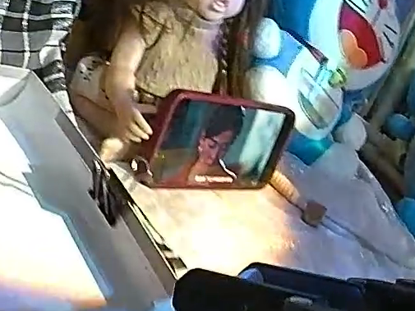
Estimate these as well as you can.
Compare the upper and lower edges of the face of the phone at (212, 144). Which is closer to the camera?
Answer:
the upper edge
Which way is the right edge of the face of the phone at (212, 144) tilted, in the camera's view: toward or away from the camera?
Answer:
away from the camera
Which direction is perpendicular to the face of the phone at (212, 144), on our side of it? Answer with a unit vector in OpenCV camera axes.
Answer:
(0.64, 0.46, -0.61)
